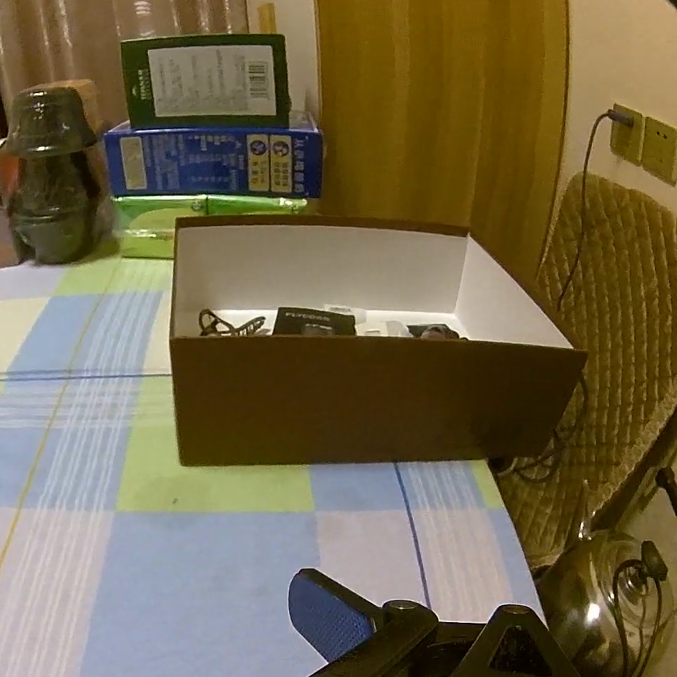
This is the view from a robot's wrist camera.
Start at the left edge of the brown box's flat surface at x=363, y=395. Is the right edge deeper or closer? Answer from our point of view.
deeper
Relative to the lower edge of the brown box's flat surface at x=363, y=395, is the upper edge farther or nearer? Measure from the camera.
nearer
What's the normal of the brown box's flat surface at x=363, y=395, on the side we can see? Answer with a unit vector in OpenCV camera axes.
[0.21, 0.53, -0.82]
